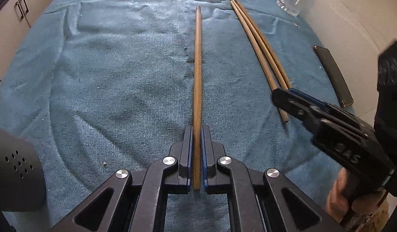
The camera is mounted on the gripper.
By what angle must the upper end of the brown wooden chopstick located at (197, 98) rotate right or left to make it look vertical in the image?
turn it 1° left

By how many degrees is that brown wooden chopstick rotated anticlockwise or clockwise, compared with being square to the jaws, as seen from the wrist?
1° clockwise

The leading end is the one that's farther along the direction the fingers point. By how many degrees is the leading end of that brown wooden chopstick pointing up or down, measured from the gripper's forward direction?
46° up

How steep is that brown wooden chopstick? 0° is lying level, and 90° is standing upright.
0°

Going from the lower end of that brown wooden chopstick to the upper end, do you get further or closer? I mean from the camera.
further

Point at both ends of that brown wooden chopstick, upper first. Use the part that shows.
(198, 6) and (196, 189)

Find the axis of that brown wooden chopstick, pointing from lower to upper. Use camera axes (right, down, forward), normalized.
x=0.01, y=-0.94, z=0.34

